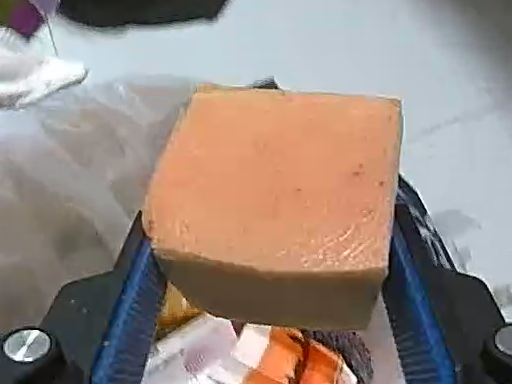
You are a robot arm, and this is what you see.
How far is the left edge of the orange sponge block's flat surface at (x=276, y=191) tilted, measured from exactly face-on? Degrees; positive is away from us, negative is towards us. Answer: 6
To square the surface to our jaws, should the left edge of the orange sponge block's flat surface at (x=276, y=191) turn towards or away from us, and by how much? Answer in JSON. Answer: {"turn": "towards", "degrees": 6}
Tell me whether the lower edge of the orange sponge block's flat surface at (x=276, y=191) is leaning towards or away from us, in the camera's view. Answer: towards
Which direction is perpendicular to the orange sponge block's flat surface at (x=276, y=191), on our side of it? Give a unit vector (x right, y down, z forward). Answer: (-0.13, -0.42, -0.90)
